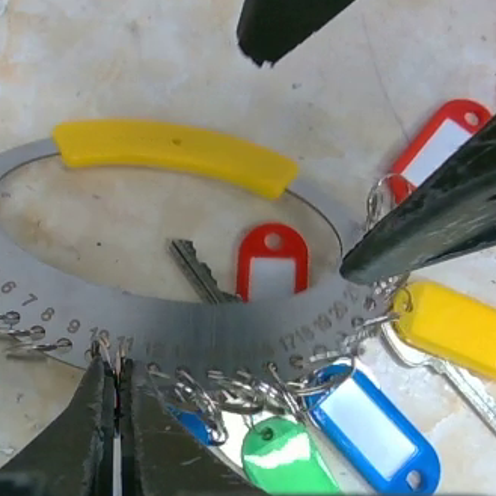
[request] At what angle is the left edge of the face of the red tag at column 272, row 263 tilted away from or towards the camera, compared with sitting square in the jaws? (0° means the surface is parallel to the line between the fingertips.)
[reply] 0 degrees
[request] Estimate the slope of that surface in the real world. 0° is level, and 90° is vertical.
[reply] 1 degree
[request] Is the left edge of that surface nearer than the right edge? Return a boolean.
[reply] true
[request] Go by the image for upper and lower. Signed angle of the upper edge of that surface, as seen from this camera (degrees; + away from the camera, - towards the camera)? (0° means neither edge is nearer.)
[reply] 16
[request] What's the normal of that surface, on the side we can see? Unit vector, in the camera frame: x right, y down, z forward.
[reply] [0.19, -0.29, -0.94]
